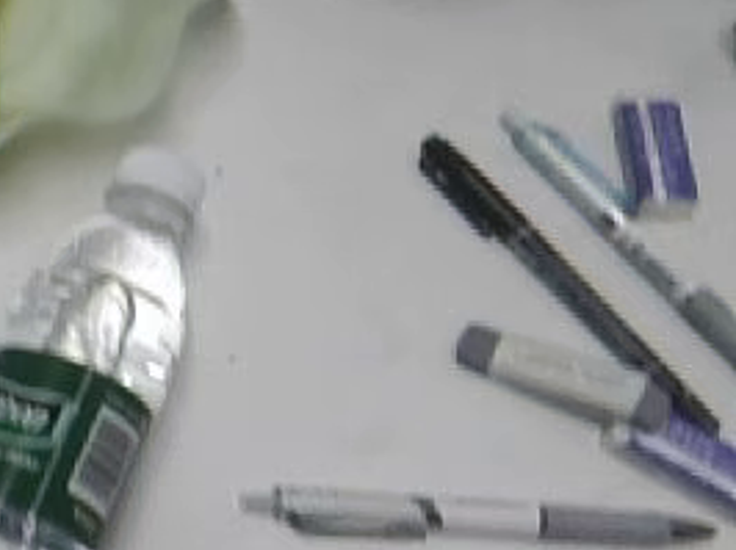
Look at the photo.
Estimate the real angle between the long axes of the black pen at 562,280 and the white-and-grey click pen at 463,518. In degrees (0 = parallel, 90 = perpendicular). 51 degrees.
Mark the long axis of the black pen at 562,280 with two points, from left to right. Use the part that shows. 421,144 and 715,429
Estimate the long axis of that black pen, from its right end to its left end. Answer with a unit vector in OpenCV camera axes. (-0.66, -0.74, 0.16)
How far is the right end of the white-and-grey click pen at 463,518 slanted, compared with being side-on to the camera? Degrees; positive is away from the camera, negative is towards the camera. 17
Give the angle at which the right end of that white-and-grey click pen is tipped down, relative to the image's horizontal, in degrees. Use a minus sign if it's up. 3
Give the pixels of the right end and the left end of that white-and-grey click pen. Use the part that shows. 715,532 and 241,506
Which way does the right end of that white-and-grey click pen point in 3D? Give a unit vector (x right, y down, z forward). (0.97, 0.04, 0.22)
